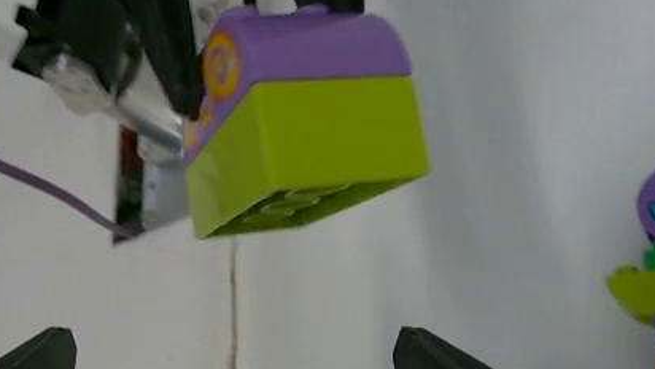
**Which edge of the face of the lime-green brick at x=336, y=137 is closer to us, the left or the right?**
The left edge

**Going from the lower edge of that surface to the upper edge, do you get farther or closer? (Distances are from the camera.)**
Farther

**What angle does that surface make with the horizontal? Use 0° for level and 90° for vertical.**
53°

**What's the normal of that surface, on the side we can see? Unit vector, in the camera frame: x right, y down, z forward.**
[0.38, -0.24, -0.89]

